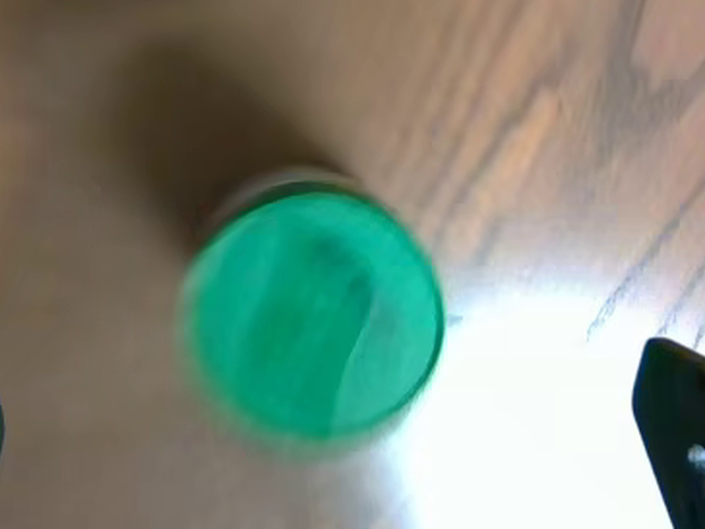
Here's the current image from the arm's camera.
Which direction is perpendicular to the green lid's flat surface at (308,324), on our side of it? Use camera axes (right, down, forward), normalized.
(0.08, 0.22, -0.97)
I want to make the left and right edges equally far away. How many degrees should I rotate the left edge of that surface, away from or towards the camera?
turn it away from the camera by 1 degree
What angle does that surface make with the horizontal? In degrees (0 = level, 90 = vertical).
3 degrees
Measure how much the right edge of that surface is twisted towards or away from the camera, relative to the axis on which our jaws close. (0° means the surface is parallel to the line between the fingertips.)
away from the camera by 1 degree
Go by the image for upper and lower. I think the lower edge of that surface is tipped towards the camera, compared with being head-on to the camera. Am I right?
no
